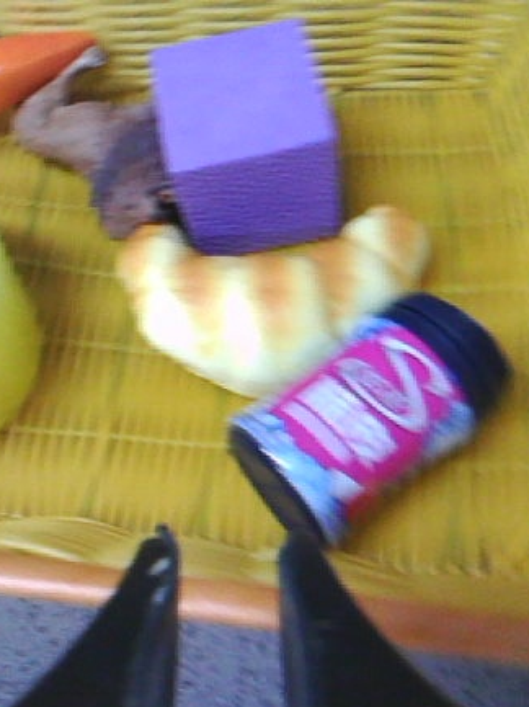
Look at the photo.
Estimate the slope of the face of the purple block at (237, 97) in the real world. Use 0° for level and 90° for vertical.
2 degrees

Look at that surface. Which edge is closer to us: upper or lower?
Lower

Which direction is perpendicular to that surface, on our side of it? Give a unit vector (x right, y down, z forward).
x=-0.09, y=-0.46, z=-0.88

